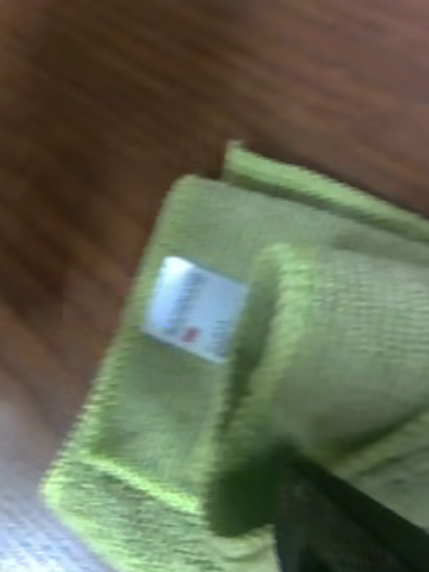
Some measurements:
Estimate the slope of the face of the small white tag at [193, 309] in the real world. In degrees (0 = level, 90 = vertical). 5°.
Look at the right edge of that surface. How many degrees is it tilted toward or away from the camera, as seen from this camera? Toward by 4°.
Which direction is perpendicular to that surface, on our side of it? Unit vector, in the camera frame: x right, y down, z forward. [-0.04, -0.04, -1.00]
